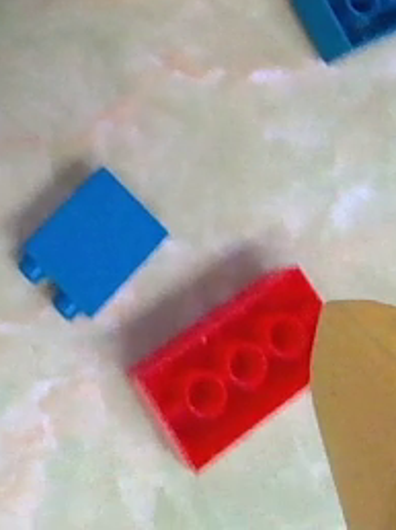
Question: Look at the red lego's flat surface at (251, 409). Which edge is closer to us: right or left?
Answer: the left edge

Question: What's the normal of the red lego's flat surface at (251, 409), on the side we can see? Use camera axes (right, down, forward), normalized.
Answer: (0.24, -0.13, -0.96)

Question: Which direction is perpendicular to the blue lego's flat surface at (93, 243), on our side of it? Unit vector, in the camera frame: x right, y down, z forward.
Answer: (0.31, -0.04, -0.95)

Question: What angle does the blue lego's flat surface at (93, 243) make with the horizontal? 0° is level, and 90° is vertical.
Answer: 1 degree

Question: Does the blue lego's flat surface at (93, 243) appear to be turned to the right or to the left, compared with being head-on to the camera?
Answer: to the right

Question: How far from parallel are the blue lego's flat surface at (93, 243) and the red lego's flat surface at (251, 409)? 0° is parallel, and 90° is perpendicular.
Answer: 7 degrees

